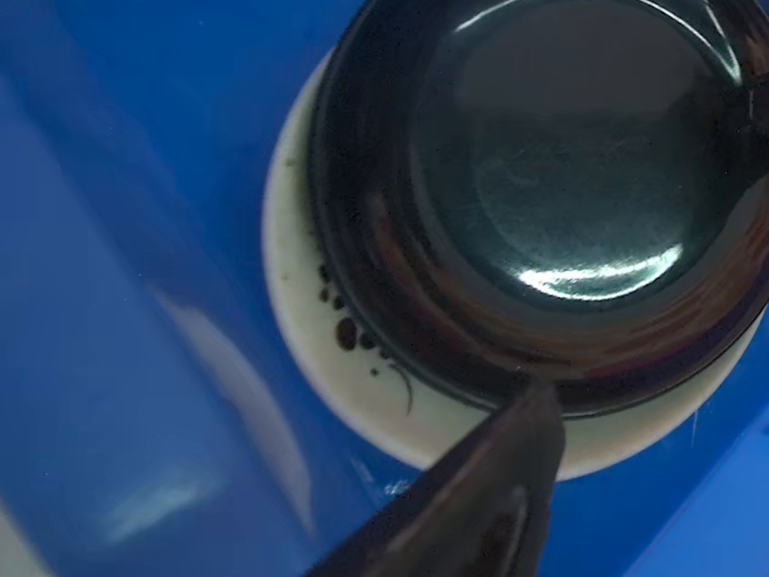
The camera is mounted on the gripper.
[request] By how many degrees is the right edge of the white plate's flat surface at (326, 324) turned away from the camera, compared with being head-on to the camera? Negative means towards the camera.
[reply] 2
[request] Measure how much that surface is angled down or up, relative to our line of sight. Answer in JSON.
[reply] {"direction": "up", "degrees": 3}
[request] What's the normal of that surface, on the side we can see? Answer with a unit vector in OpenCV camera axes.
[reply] [0.08, -0.09, -0.99]
